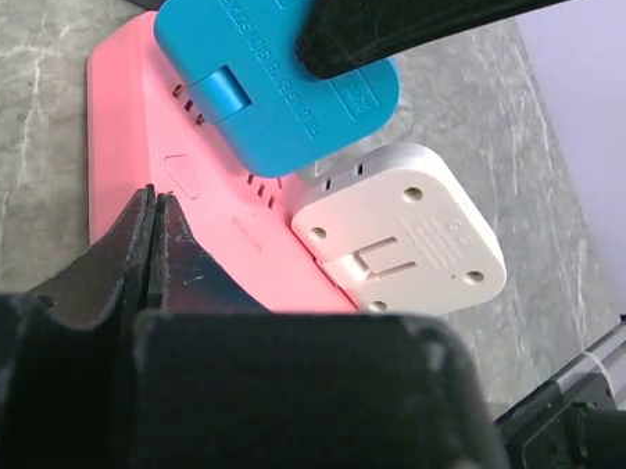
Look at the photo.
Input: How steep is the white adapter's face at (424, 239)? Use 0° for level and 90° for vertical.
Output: 78 degrees
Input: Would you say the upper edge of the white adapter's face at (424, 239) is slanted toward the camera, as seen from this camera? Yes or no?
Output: yes
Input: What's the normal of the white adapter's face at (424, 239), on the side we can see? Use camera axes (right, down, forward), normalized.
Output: x=-0.14, y=0.65, z=-0.75
